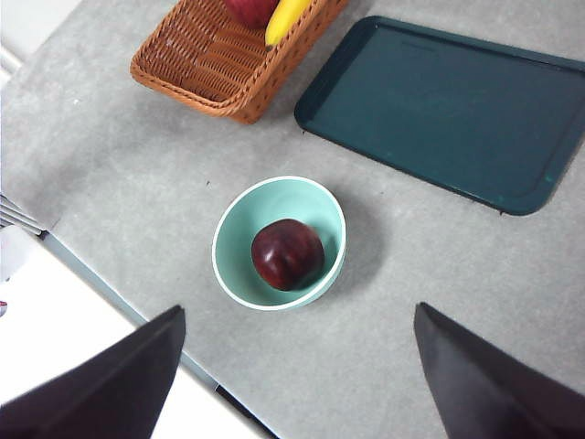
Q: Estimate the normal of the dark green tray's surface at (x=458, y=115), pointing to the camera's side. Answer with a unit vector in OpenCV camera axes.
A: x=-0.33, y=-0.41, z=-0.85
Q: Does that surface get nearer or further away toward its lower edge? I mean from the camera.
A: Nearer
